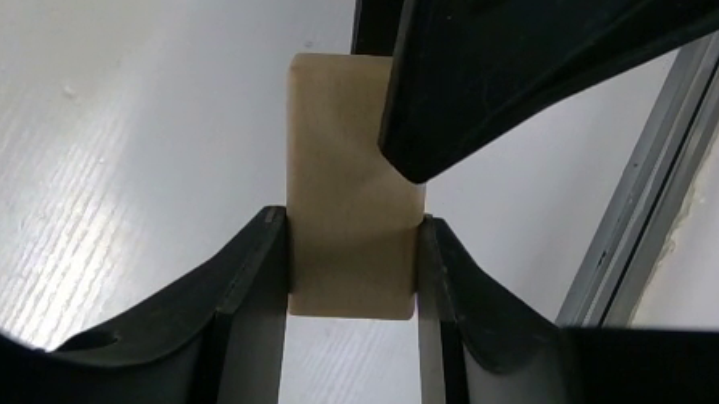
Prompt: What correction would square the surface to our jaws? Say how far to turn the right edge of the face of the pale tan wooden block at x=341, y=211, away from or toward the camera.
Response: turn it toward the camera by 4°

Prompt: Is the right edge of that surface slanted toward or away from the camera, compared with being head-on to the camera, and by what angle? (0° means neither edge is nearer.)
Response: 0°

